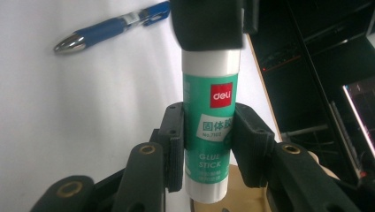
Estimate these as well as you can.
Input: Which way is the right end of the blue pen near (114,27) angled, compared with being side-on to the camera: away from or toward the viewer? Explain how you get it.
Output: Ends: right (170,7); left (53,49)
Axis, left to right (right, down, forward): [0.37, -0.55, 0.75]
Result: Away from the viewer.
